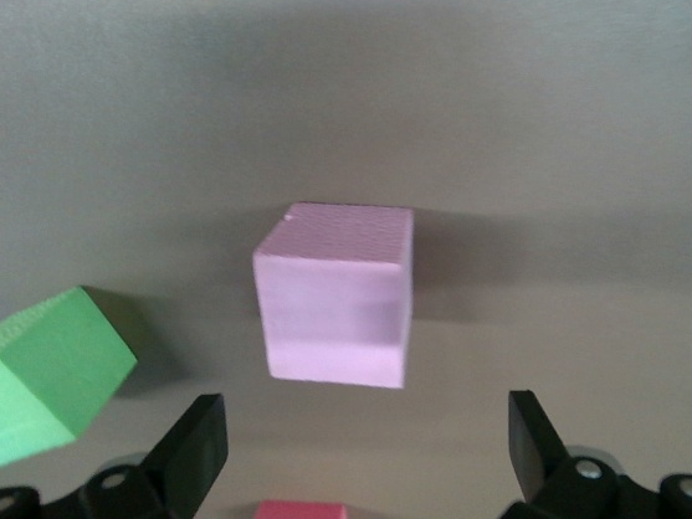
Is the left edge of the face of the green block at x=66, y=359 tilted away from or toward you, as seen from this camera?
Toward.
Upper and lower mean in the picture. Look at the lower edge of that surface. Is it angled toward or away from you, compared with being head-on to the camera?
Toward.
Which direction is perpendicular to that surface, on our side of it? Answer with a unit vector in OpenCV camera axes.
(0.88, -0.33, -0.34)
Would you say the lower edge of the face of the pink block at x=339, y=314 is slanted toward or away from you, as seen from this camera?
Away.
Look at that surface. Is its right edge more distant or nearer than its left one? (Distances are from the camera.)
Nearer.
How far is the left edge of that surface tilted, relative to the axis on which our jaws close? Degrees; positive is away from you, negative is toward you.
7
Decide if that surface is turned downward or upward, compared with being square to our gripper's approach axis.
Down.
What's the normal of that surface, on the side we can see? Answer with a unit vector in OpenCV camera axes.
(-0.21, 0.46, -0.87)
